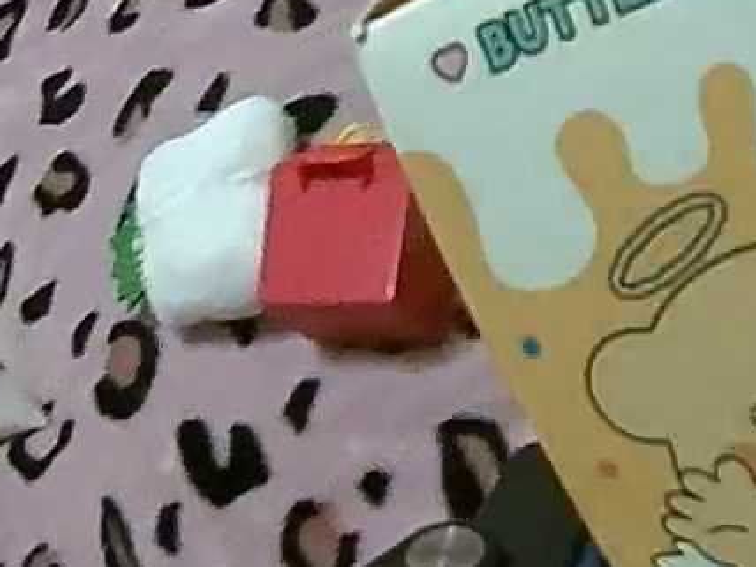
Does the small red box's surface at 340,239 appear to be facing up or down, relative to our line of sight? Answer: Up
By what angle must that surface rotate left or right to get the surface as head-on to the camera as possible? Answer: Turn it right by 29°
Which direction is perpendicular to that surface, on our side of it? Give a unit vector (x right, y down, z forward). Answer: [-0.44, -0.28, -0.86]
